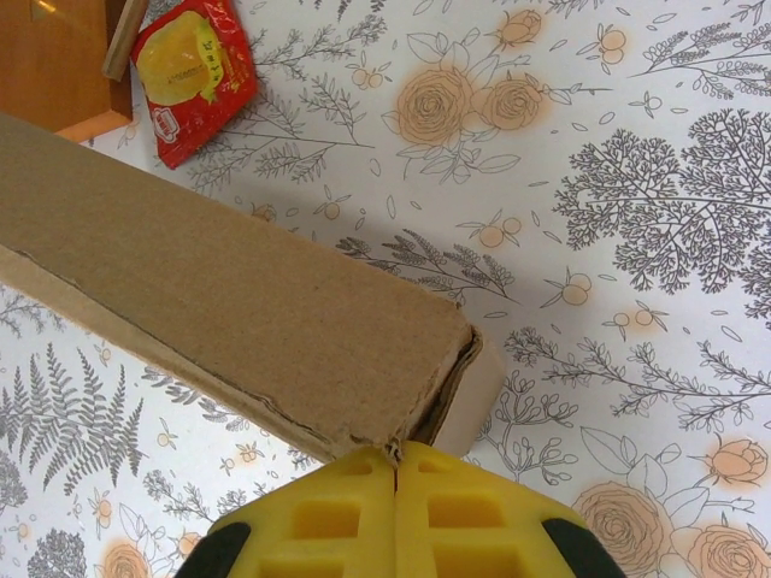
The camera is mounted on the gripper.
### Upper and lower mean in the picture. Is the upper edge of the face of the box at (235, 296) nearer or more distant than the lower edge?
more distant

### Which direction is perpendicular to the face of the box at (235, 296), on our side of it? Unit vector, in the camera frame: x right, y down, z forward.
(-0.01, -0.65, -0.76)

